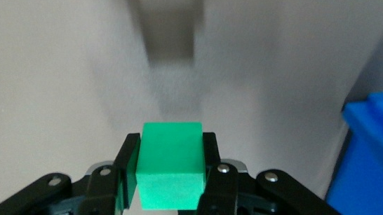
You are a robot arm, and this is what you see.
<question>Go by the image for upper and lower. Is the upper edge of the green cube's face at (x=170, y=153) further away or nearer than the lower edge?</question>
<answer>further away</answer>
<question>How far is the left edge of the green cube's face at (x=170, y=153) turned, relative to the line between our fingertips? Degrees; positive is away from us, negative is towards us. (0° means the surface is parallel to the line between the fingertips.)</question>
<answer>-2</answer>
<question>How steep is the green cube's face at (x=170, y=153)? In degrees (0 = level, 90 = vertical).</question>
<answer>89 degrees</answer>
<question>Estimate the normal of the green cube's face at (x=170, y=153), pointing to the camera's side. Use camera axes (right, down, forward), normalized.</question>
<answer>[0.03, -0.74, -0.67]</answer>
